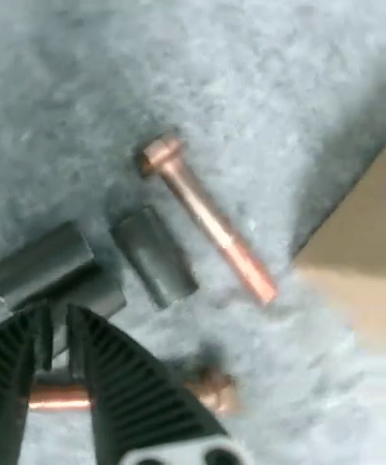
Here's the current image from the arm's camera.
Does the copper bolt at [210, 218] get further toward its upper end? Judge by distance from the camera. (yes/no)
no
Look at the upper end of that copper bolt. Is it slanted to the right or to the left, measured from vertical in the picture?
left
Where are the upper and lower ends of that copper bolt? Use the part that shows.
[152, 140] and [273, 300]
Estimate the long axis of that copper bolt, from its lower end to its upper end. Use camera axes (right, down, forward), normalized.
[-0.57, -0.77, -0.28]
